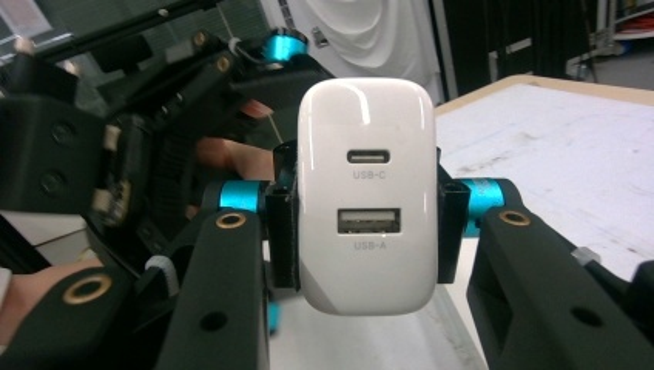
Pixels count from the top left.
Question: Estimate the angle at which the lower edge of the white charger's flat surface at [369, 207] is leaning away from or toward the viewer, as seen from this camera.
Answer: Away by 6°.

